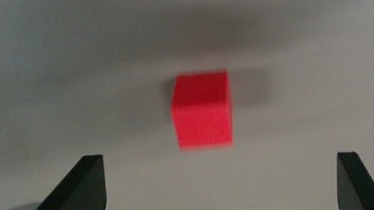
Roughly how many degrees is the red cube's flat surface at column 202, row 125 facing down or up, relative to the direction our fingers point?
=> Down by 18°
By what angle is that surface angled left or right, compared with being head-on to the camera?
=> Left by 4°
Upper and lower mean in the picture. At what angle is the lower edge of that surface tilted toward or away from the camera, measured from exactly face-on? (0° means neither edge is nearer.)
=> Away from the camera by 40°
